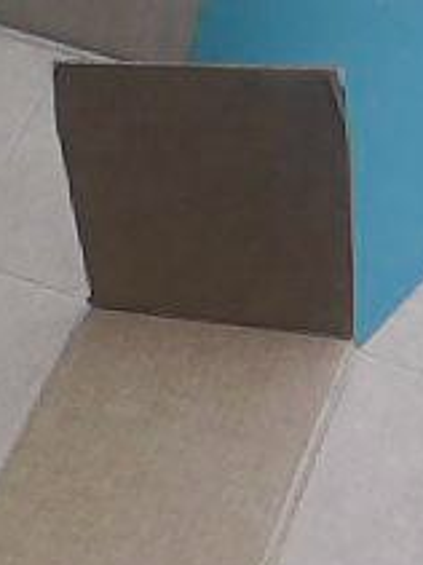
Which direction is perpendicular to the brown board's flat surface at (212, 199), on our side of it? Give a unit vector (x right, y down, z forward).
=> [-0.23, 0.69, -0.69]
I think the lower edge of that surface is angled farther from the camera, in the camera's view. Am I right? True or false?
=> True.
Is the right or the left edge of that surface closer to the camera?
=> The right edge.
